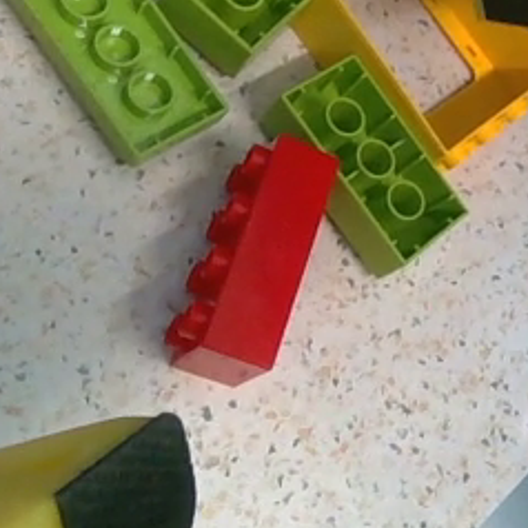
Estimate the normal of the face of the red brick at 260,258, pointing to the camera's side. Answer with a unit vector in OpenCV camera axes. (0.35, -0.21, -0.91)
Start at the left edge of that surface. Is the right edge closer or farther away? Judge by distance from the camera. farther away
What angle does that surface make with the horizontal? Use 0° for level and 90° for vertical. 2°
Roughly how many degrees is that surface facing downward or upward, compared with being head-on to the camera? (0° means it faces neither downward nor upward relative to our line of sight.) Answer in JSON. {"direction": "up", "degrees": 14}
